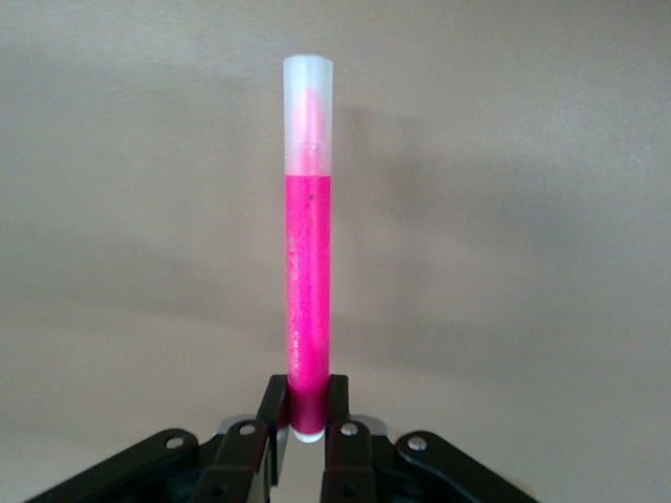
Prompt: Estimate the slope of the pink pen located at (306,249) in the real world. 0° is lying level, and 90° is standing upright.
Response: 6°

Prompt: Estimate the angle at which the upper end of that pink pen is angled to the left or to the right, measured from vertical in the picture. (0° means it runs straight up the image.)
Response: 0°

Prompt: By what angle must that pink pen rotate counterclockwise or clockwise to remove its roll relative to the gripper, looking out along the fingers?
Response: turn it 1° CCW

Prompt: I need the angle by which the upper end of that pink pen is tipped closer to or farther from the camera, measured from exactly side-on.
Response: 16° closer

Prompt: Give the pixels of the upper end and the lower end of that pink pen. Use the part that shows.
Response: (306,55) and (307,441)

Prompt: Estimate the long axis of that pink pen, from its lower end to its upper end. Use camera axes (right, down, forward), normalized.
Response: [0.01, -0.97, -0.23]

